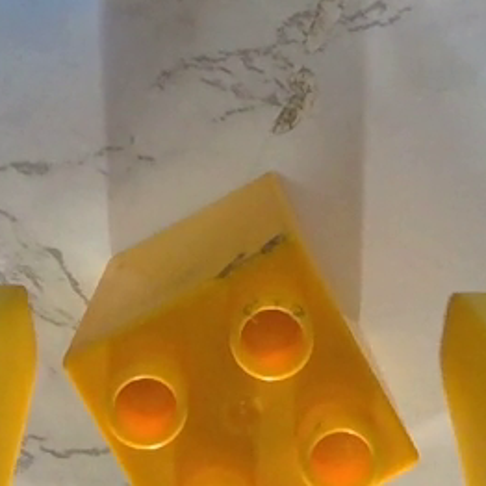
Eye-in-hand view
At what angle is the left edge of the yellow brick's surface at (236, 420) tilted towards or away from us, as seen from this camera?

2° away from us

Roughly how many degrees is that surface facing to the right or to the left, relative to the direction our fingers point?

1° to the left

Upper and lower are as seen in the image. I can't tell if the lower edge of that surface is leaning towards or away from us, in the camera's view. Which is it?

Away from us

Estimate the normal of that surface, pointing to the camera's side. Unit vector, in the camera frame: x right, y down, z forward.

x=-0.02, y=0.27, z=-0.96

